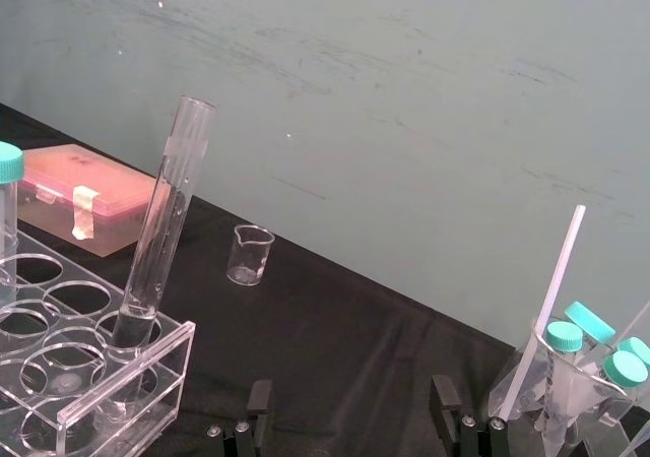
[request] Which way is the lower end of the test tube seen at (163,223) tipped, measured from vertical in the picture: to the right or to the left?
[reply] Left
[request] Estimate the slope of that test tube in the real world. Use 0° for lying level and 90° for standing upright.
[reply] 73 degrees
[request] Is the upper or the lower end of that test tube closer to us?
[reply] Upper
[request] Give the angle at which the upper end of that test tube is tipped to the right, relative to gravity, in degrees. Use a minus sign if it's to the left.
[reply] 7
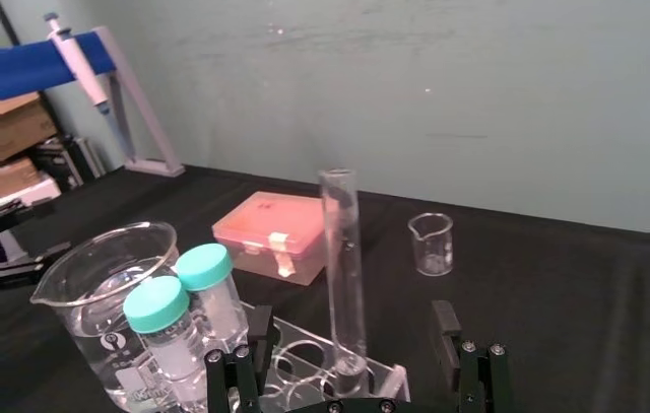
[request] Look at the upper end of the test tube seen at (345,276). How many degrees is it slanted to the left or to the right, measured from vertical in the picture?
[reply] 4 degrees left
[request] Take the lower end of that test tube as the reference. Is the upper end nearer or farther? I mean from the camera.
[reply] Nearer
